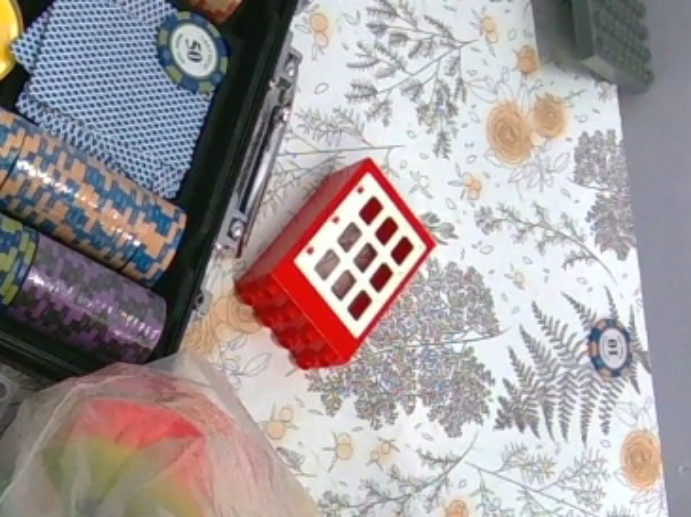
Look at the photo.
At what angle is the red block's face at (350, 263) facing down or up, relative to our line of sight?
15° up.
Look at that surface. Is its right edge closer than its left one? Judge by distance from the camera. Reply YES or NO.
NO
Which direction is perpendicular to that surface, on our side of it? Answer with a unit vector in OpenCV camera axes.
[0.65, -0.21, -0.73]
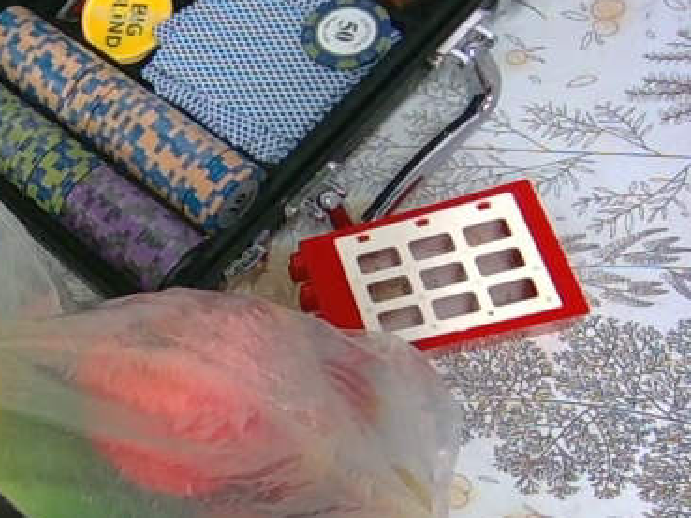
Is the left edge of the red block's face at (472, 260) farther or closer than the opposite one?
Closer.
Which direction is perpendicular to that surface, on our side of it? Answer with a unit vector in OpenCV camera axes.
[0.09, -0.29, -0.95]
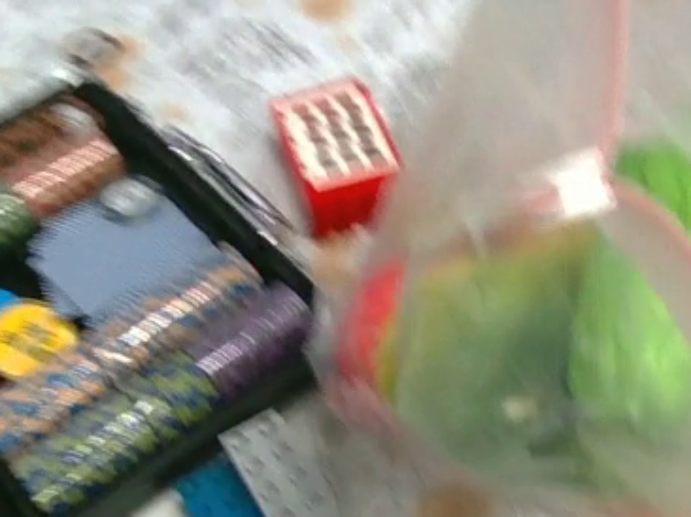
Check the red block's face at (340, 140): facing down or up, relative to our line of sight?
Up.
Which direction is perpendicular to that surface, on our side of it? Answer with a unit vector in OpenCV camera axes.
[-0.06, -0.66, -0.74]
